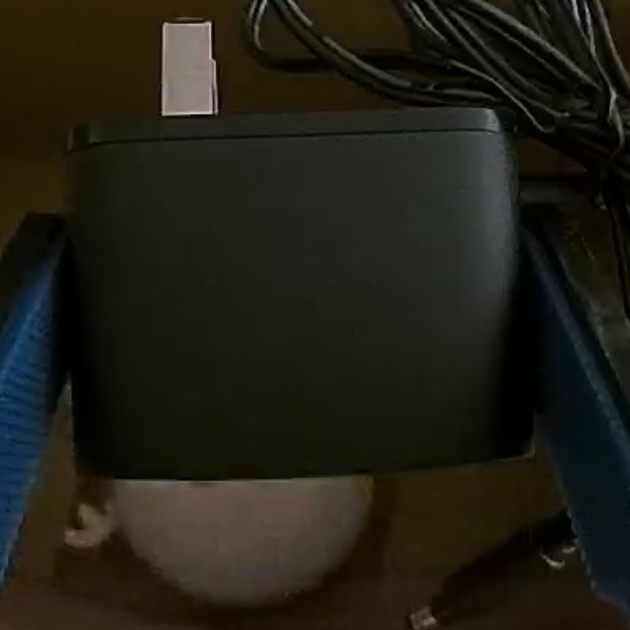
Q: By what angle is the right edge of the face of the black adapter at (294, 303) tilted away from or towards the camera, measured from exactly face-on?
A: 1 degree away from the camera
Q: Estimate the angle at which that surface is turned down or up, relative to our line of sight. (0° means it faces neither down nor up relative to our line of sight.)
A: 2 degrees down
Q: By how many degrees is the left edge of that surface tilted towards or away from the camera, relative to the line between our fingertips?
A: 0 degrees
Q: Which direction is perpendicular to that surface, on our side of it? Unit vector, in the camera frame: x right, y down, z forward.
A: x=0.03, y=0.04, z=-1.00
